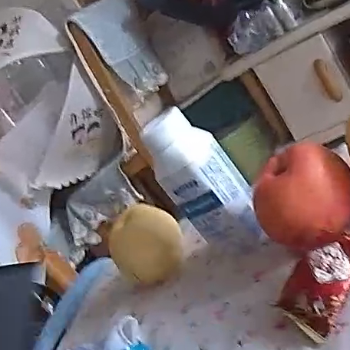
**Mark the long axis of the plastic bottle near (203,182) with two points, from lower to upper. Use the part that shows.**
(251,249) and (157,116)

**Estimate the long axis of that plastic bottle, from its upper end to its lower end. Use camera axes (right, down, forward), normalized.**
x=0.59, y=0.79, z=0.16

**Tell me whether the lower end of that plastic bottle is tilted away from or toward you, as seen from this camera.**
away

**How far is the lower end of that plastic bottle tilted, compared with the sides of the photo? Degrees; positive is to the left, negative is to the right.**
-35

